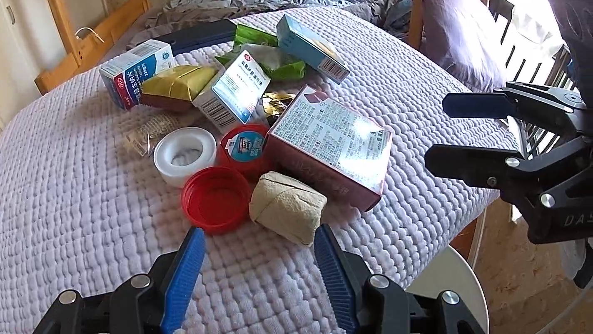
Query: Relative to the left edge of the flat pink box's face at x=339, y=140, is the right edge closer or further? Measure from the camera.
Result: Further
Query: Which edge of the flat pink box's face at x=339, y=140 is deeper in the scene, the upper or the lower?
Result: The upper edge
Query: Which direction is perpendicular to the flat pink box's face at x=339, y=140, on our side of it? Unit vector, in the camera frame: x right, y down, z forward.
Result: x=0.32, y=-0.59, z=-0.74
